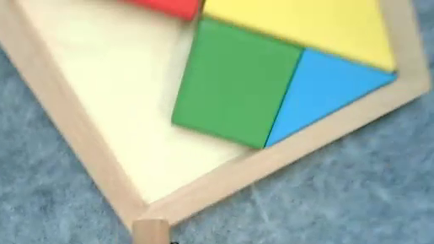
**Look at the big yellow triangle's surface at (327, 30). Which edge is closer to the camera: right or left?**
Left.

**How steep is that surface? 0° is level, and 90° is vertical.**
2°.

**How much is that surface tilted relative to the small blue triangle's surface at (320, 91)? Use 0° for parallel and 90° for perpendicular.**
2°.

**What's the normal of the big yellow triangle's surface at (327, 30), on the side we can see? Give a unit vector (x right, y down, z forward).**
(0.13, 0.20, -0.97)

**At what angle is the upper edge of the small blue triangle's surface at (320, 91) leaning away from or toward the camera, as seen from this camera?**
10° toward.

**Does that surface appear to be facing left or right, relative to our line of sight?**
Right.

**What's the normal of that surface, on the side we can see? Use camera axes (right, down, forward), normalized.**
(0.11, 0.22, -0.97)

